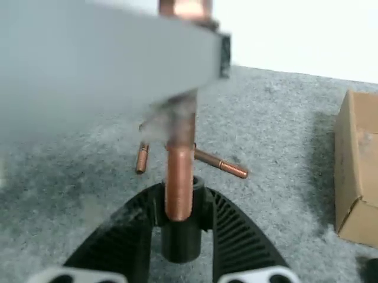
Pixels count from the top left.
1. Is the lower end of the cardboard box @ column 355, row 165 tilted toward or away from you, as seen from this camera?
toward
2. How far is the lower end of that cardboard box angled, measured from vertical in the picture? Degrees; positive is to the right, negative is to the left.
-2
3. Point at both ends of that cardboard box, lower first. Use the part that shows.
column 351, row 243 and column 358, row 90
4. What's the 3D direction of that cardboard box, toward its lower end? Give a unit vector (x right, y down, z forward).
x=-0.45, y=0.58, z=-0.68
